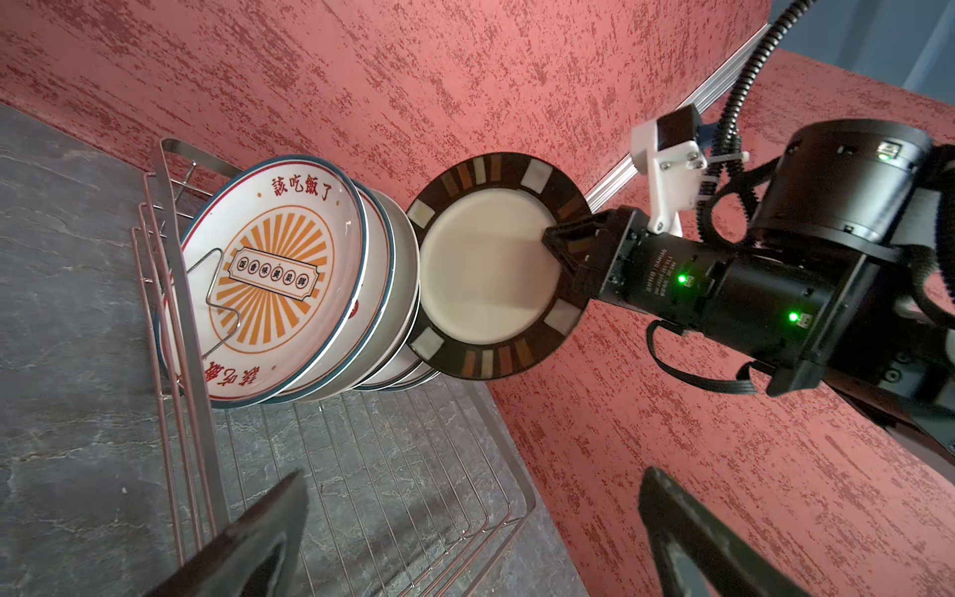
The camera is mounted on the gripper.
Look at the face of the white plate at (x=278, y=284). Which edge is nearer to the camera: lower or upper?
Lower.

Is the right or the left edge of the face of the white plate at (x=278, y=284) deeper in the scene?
Left.

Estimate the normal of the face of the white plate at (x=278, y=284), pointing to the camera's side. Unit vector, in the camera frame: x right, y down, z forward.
[-0.25, -0.31, -0.92]

